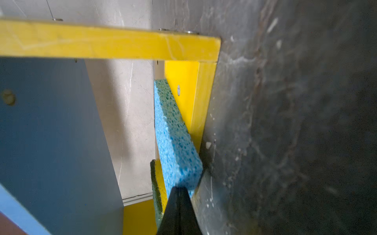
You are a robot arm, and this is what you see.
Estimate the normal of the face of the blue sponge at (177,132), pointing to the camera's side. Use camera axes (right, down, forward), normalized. (0.09, -0.74, -0.66)
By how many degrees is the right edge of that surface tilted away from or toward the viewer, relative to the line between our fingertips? Away by 3 deg
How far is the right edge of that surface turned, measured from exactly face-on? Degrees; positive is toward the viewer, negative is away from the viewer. -3
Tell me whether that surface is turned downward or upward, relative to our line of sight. Up
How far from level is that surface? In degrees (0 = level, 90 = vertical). 86 deg
